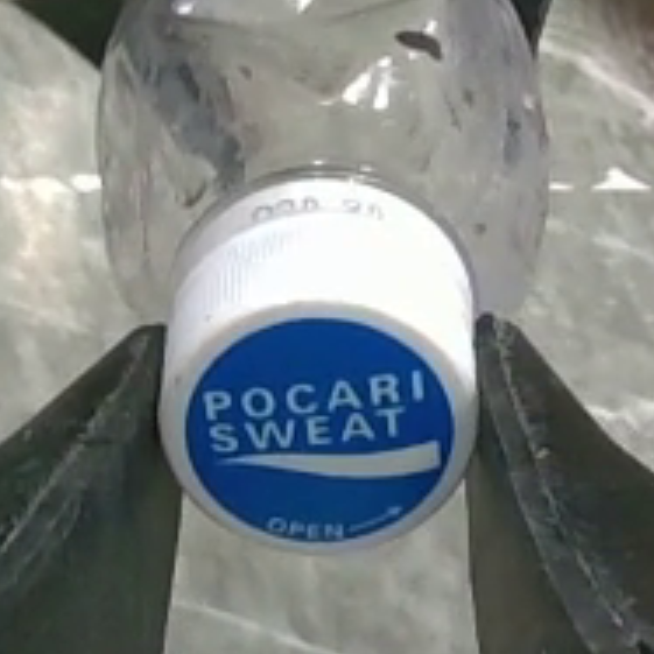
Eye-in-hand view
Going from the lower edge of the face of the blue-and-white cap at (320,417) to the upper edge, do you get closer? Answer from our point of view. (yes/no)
yes
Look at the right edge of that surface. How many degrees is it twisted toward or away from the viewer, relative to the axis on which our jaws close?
away by 3 degrees
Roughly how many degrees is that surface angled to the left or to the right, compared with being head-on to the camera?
right by 1 degree
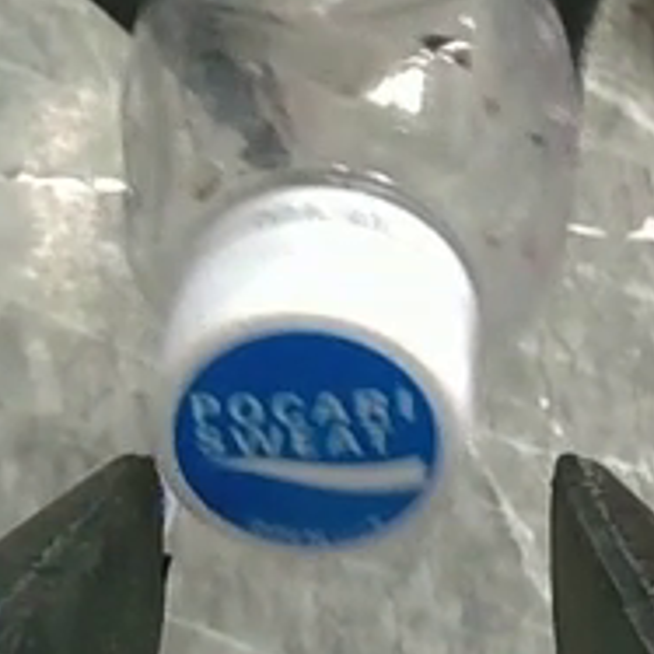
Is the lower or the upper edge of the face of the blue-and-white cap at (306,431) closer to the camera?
upper
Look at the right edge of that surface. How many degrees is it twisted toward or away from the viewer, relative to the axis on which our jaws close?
toward by 4 degrees
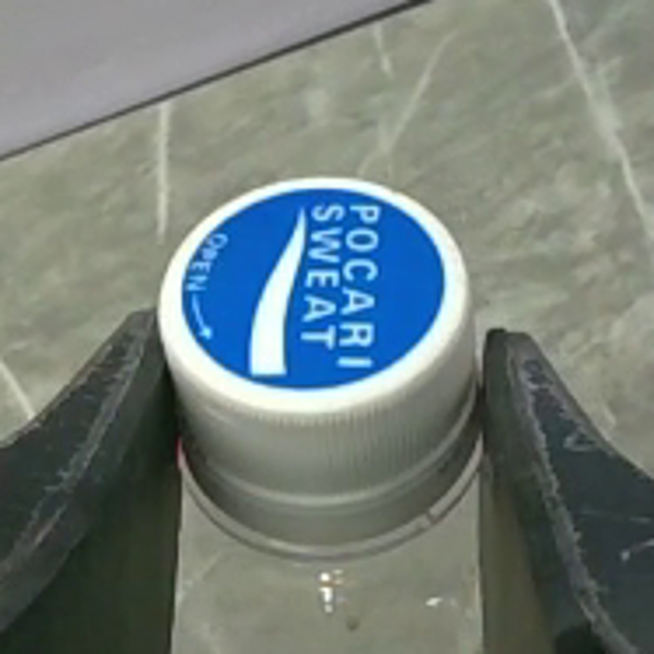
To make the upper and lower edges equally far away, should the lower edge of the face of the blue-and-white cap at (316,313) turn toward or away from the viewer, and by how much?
turn it away from the viewer by 40 degrees
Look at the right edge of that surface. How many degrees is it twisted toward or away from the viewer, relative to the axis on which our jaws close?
toward by 6 degrees
